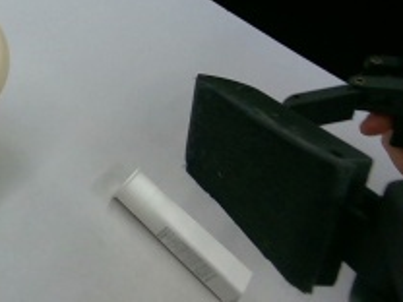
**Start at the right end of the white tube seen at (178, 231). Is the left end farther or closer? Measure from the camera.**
Closer

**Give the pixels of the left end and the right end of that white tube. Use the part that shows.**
(122, 179) and (244, 292)

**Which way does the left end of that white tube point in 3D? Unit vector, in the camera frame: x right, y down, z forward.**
x=-0.75, y=-0.66, z=-0.08

